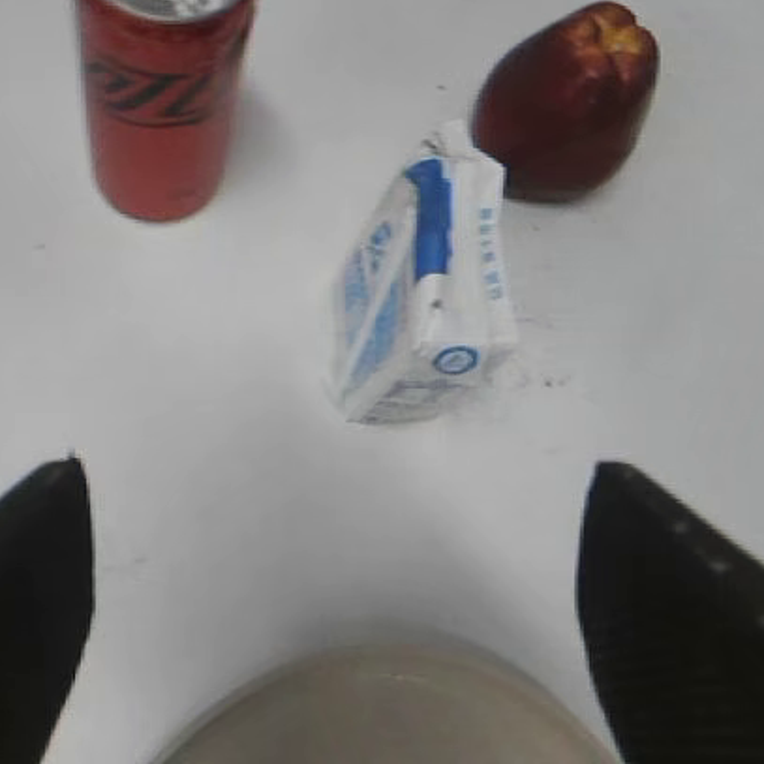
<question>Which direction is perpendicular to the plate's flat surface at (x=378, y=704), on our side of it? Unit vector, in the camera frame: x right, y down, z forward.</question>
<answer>(0.23, -0.31, -0.92)</answer>
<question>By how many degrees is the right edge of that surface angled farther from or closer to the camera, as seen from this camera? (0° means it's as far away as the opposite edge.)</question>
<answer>13 deg farther</answer>
